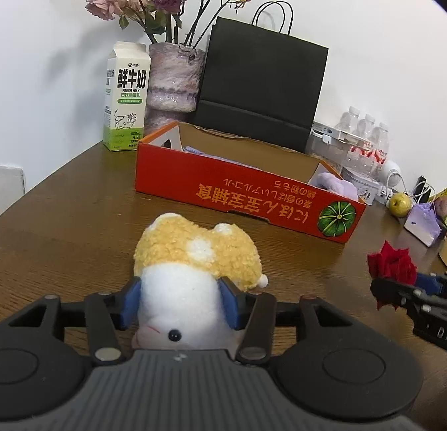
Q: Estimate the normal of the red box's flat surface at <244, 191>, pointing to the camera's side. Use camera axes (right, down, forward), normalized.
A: x=-0.07, y=0.51, z=-0.86
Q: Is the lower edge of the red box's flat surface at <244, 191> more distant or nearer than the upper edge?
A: more distant
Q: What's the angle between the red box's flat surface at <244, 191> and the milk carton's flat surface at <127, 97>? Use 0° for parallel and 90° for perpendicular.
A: 41 deg
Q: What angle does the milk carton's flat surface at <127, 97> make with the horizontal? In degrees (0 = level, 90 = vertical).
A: 89 deg
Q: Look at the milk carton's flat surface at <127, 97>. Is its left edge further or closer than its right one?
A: closer
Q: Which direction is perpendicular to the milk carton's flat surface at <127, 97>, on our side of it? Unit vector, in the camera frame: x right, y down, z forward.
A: x=0.60, y=0.50, z=-0.63
